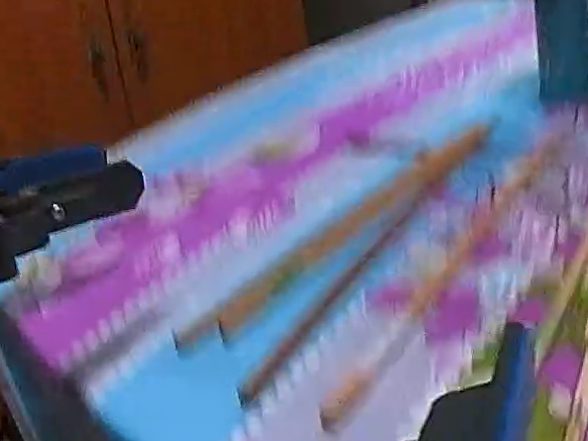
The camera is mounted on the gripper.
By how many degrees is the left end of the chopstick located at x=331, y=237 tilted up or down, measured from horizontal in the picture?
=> down by 37 deg
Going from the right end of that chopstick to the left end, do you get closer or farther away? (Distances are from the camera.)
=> closer
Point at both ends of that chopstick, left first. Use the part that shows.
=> x=182, y=353 and x=488, y=127
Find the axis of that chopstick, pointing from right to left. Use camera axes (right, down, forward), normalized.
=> [-0.71, 0.46, -0.52]
